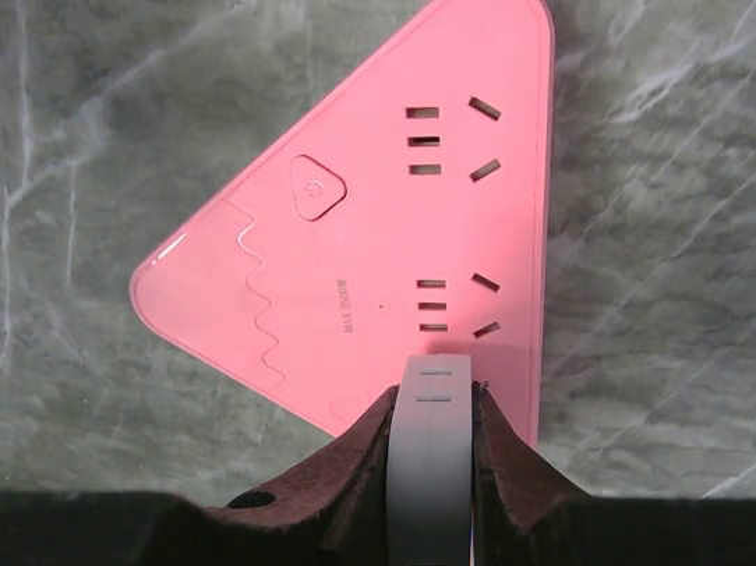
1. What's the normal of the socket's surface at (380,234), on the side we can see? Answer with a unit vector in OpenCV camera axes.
x=-0.24, y=0.36, z=-0.90
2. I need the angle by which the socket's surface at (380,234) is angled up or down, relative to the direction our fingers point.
24 degrees up.
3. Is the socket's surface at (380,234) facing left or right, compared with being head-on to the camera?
Left.
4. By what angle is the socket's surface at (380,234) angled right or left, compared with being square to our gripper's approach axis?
6 degrees left.
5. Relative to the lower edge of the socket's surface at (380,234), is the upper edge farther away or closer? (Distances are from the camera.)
Closer.
